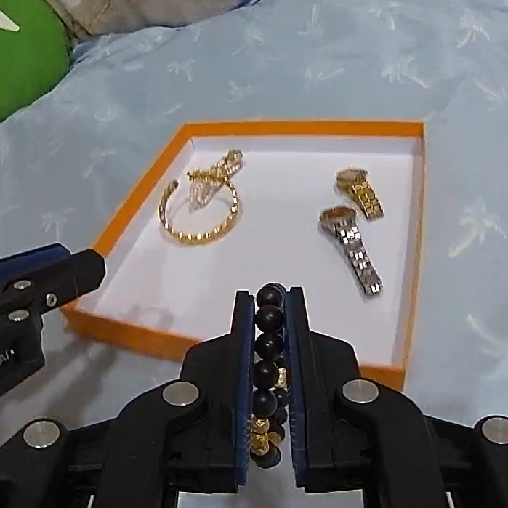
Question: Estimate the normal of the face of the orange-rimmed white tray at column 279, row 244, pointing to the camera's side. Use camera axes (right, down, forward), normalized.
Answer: (-0.22, -0.65, -0.73)

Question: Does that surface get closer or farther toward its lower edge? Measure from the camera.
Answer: closer

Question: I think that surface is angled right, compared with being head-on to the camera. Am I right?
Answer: no

